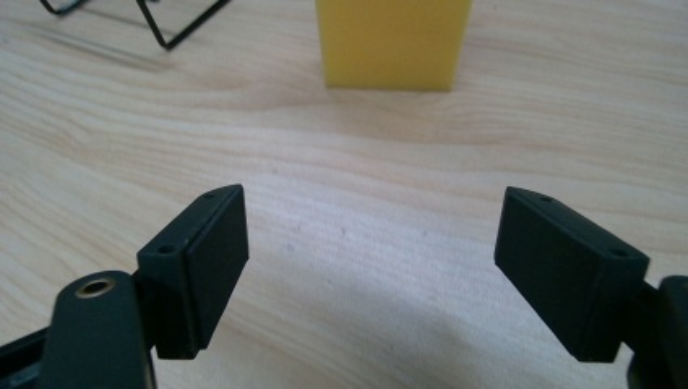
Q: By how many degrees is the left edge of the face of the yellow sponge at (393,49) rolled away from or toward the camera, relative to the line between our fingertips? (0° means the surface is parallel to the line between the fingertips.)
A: 7 degrees away
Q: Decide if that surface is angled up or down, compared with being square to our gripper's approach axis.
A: down
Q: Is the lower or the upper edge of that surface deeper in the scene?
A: lower
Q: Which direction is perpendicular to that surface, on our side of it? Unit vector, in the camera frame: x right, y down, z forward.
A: x=-0.12, y=0.84, z=-0.53
